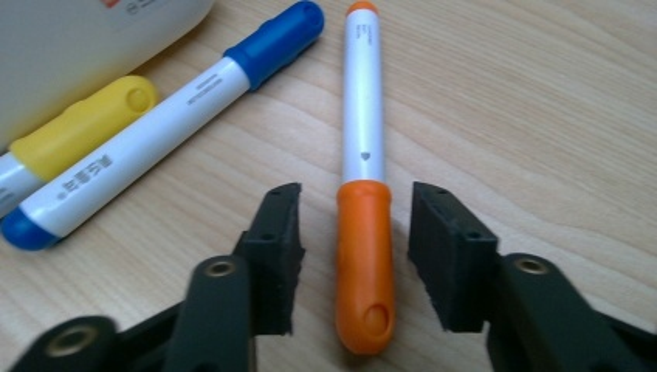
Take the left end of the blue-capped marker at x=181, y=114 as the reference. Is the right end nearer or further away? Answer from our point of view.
further away
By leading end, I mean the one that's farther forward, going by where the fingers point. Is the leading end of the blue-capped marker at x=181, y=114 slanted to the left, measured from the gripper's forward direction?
no
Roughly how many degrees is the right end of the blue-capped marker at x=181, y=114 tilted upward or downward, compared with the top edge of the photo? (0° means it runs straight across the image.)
37 degrees upward
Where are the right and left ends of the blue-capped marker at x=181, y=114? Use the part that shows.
x=320, y=9 and x=12, y=243
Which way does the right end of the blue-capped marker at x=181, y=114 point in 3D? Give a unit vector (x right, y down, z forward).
[0.66, -0.68, 0.32]
